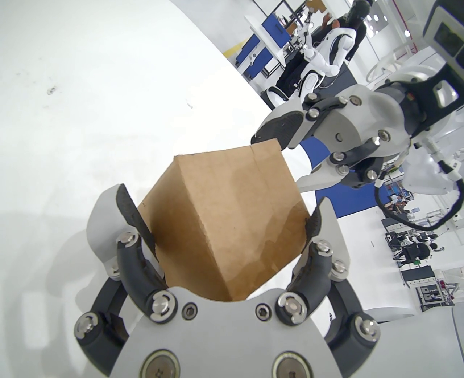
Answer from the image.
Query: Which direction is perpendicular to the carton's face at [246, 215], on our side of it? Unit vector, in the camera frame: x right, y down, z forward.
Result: x=0.45, y=-0.31, z=-0.84
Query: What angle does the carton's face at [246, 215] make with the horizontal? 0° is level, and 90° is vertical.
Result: 18°
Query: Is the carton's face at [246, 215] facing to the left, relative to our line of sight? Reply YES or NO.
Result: NO
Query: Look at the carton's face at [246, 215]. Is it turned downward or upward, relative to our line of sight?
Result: Up
